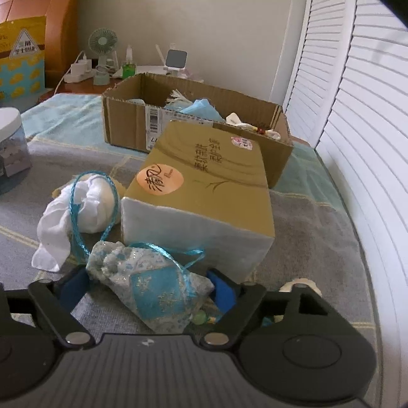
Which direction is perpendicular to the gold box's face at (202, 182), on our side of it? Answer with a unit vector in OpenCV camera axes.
[0.23, -0.71, -0.66]
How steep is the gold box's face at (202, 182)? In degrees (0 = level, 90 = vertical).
2 degrees
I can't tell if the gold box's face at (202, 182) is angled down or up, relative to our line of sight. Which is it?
up
